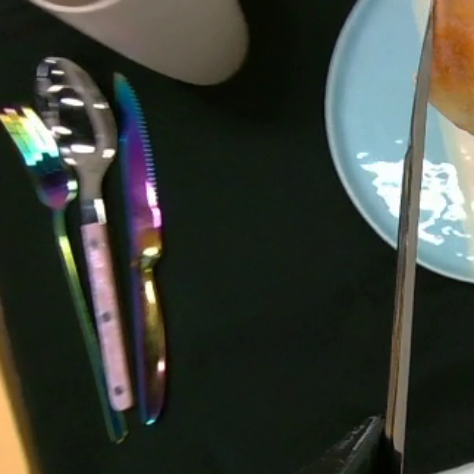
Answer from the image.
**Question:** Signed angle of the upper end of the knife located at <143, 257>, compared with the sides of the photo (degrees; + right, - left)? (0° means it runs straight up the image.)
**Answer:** -4

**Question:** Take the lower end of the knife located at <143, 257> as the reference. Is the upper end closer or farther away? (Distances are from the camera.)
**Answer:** Farther away.

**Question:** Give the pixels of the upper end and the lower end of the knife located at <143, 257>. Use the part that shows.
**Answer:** <131, 76> and <156, 422>

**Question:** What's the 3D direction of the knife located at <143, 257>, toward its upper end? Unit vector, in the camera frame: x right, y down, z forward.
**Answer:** [-0.03, -0.98, 0.19]

